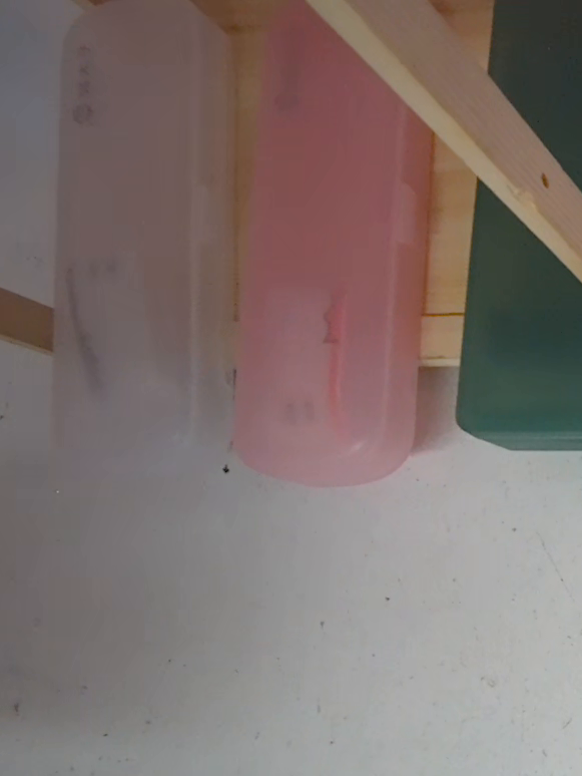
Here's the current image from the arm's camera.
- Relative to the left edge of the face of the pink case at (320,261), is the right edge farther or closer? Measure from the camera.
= closer
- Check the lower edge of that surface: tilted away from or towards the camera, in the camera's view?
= towards
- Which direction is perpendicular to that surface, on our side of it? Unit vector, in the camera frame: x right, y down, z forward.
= x=-0.73, y=-0.30, z=-0.62
